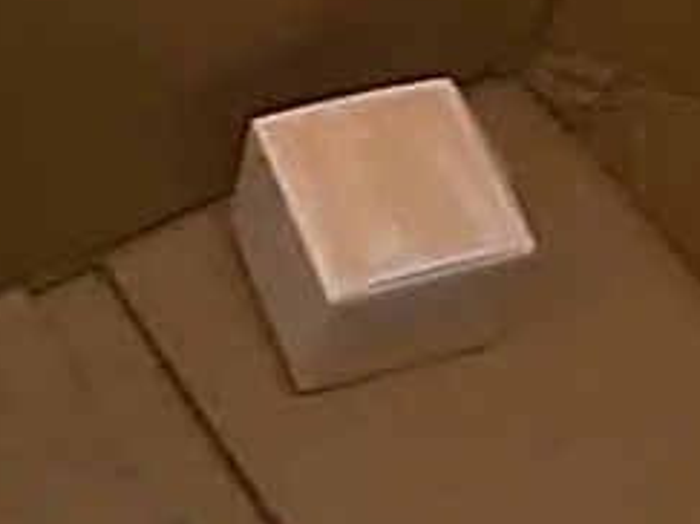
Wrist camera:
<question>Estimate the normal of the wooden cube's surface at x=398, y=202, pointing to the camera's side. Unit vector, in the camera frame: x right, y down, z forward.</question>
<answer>[0.15, -0.51, -0.84]</answer>
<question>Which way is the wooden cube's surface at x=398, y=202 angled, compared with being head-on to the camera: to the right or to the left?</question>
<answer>To the right</answer>
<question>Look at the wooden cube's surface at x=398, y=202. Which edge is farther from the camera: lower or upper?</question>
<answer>The upper edge</answer>
